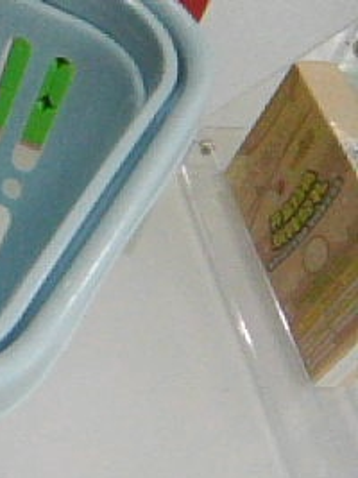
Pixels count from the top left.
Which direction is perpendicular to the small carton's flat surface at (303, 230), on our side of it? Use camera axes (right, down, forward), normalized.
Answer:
x=-0.87, y=-0.08, z=-0.49
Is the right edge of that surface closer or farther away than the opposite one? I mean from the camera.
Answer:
Closer.
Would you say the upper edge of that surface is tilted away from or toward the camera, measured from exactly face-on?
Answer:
Away from the camera.
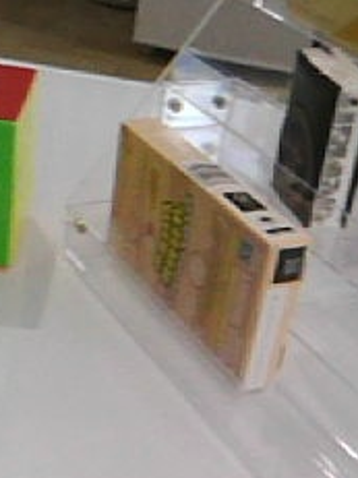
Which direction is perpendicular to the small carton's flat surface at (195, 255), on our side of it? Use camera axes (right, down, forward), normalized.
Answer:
x=-0.86, y=0.08, z=-0.51
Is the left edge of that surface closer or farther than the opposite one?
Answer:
Farther.
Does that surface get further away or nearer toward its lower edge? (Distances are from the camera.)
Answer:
Further away.
